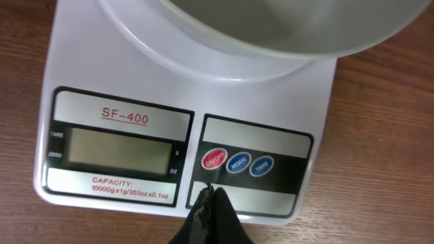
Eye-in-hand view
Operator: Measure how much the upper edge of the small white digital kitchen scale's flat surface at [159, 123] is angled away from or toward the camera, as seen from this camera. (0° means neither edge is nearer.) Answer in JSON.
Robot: {"direction": "toward", "degrees": 8}
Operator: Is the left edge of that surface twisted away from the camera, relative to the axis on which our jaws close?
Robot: No.
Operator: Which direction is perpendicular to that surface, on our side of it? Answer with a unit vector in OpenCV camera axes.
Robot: (0.17, 0.14, -0.98)
